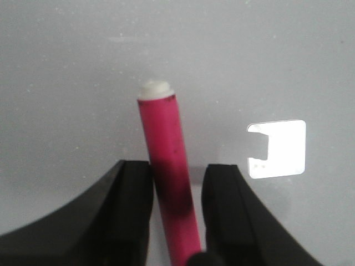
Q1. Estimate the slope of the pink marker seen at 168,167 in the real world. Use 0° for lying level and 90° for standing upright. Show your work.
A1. Ends: upper 152,80; lower 186,265
Axis, lower to upper (right, down, forward): (-0.16, -0.93, -0.33)
Up: (0.07, 0.28, -0.96)
Result: 3 deg

